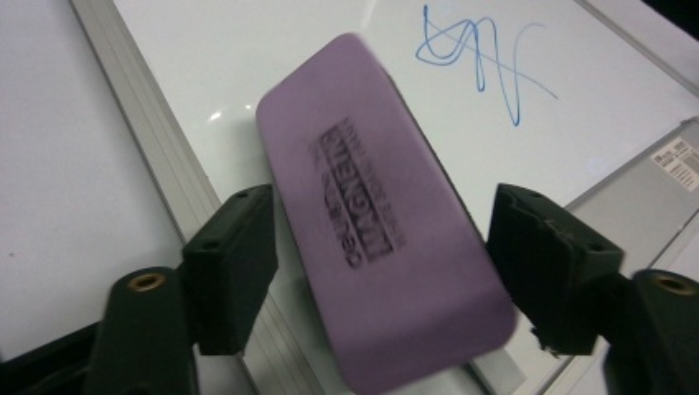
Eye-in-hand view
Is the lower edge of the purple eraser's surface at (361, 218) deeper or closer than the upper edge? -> closer
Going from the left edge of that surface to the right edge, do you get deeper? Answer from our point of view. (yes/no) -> no
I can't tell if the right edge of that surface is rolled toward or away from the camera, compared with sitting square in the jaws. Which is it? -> toward
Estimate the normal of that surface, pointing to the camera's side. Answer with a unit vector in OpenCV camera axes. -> [-0.46, -0.26, -0.85]
